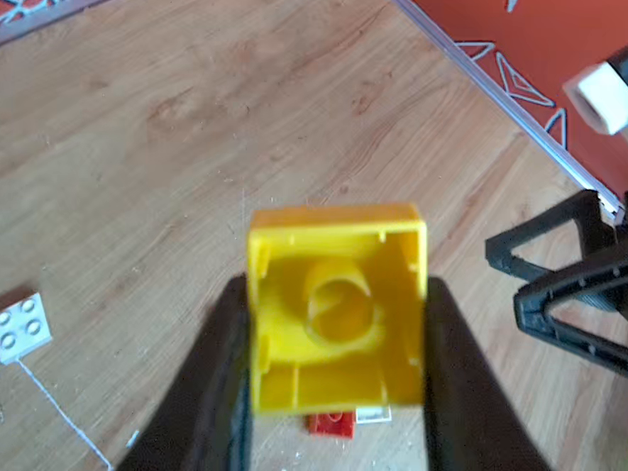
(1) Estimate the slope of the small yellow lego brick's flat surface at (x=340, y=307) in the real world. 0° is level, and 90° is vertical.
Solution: 47°
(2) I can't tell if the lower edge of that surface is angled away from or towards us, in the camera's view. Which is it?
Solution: Away
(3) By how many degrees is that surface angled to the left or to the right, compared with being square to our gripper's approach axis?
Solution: 2° left
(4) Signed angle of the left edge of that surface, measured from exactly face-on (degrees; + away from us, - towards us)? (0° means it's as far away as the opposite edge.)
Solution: 2
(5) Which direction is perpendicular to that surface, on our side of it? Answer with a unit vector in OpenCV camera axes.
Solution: (-0.07, 0.43, -0.90)
